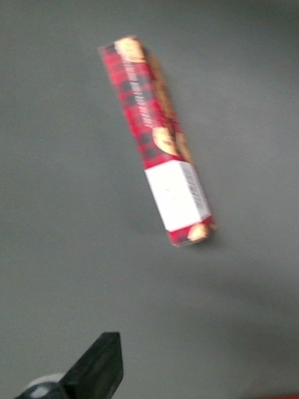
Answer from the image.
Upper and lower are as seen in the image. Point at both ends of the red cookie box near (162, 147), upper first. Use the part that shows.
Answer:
(122, 38) and (196, 242)
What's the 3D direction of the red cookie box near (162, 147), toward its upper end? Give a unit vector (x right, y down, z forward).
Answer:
(-0.32, -0.93, 0.16)
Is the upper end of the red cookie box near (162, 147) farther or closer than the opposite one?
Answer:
Farther
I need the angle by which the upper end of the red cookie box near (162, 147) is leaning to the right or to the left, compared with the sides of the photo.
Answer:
Left by 20 degrees
